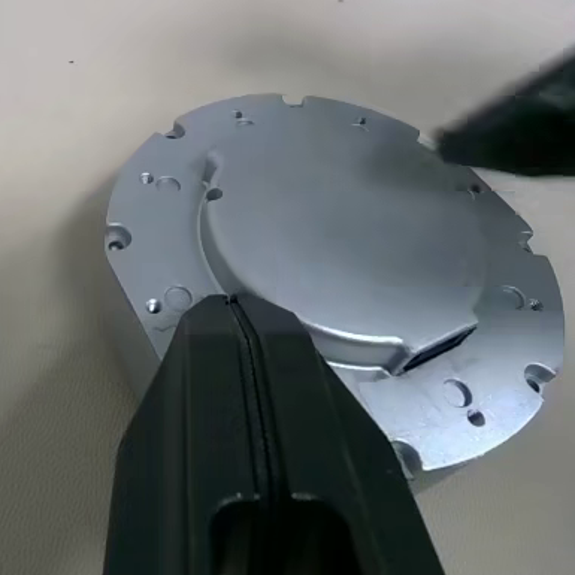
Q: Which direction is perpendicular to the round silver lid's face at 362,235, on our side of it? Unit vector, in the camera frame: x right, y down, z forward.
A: (0.24, -0.57, -0.78)
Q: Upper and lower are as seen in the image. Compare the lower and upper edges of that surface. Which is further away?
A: Upper
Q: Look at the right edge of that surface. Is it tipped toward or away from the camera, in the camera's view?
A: Away
